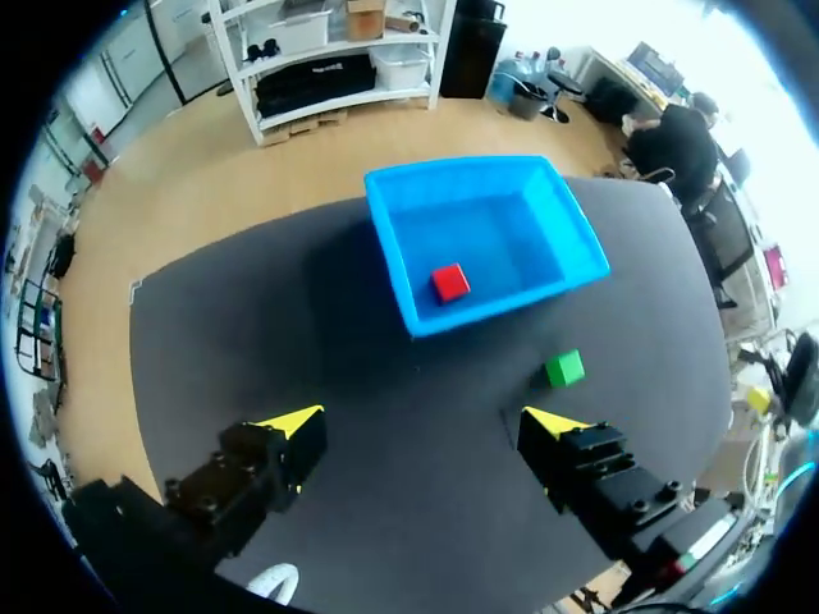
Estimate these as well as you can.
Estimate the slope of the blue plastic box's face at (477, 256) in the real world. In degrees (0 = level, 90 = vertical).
2 degrees
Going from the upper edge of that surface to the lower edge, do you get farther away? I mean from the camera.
No
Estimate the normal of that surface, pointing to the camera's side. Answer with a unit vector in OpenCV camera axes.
x=0.07, y=-0.25, z=-0.97
